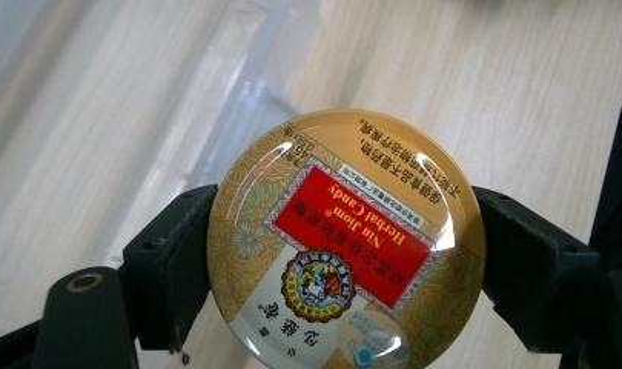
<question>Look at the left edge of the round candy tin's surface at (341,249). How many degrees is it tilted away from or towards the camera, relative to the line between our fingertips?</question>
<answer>away by 1 degree</answer>
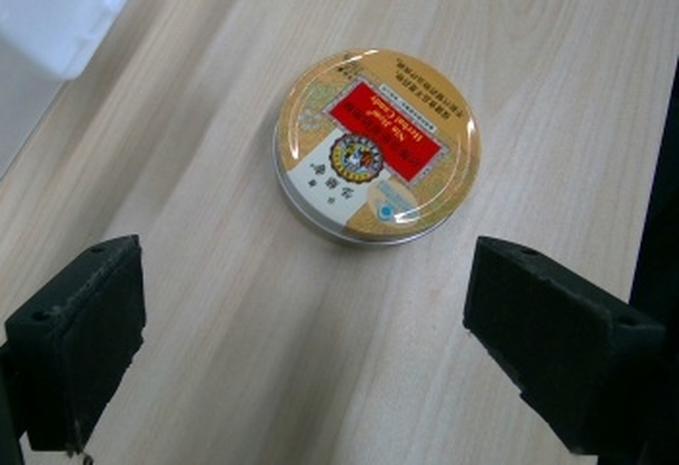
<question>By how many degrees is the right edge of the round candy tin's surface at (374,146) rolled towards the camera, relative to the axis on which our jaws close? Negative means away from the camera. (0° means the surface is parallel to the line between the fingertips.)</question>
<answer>-2</answer>
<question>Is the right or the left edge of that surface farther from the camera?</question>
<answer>right</answer>
